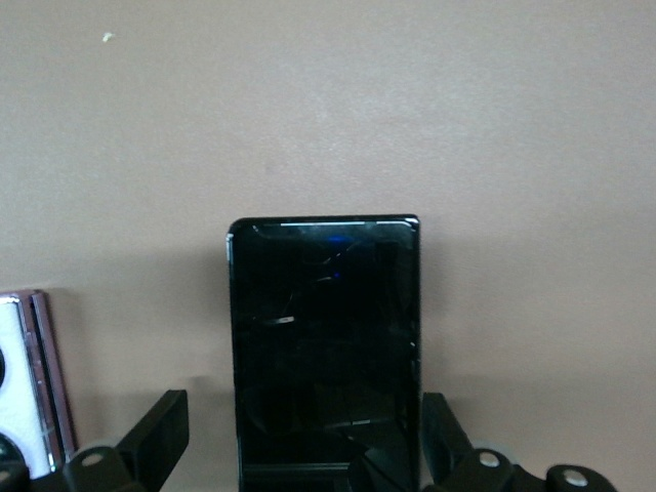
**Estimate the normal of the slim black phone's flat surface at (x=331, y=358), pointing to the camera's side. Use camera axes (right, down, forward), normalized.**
(-0.02, 0.09, -1.00)

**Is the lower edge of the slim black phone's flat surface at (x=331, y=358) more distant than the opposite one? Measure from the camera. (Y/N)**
Y

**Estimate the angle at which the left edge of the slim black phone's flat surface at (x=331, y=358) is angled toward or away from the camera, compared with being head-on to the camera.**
Away from the camera by 1°

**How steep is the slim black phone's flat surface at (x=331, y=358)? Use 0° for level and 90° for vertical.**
1°

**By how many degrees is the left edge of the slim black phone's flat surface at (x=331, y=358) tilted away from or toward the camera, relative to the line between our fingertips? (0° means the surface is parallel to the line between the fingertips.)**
0°

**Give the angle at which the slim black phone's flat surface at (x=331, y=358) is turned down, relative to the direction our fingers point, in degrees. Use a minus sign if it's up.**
1

